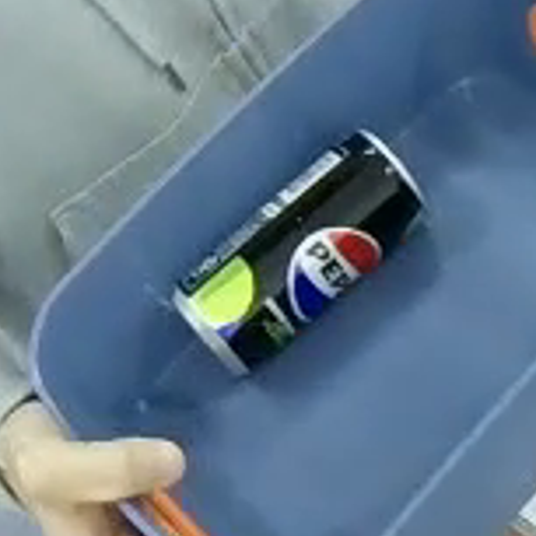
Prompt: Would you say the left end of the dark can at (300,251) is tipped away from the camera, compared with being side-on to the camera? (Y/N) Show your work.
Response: Ends: left (202,341); right (400,164)
Axis, right to left (right, down, forward): [-0.75, 0.65, -0.13]
Result: N

